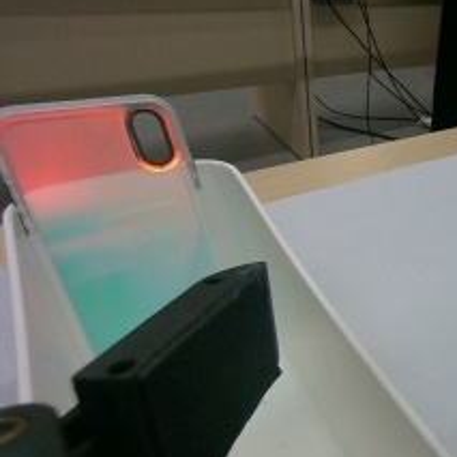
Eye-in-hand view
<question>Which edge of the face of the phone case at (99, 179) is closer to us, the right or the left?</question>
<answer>the left edge</answer>
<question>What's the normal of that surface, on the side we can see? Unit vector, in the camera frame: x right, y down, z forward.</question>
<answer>x=0.36, y=0.16, z=-0.92</answer>
